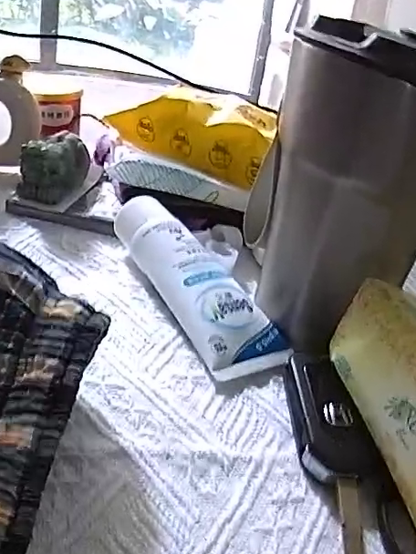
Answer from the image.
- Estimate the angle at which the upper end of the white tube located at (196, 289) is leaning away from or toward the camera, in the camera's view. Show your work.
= Ends: upper (123, 205); lower (264, 378)
Axis, lower to upper (right, down, forward): (-0.57, -0.67, 0.47)
Result: Away from the camera by 29 degrees
